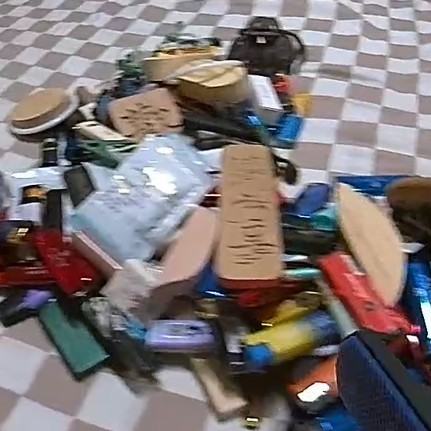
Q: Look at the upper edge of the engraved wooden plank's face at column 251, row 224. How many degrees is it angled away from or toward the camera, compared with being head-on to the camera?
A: away by 52 deg
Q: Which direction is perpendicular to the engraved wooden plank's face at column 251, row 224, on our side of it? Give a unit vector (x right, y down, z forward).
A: (-0.02, -0.80, -0.60)
